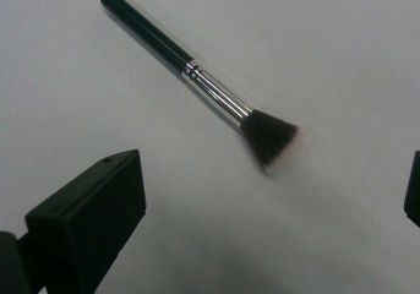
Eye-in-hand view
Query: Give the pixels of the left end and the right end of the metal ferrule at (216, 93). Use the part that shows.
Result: (185, 66) and (245, 118)
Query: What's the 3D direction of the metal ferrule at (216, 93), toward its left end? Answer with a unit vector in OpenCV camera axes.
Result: (-0.72, -0.66, 0.20)
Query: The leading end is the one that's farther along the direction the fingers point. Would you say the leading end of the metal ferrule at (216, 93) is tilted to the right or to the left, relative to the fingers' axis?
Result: To the left.
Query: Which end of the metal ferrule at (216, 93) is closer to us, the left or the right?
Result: The right end.
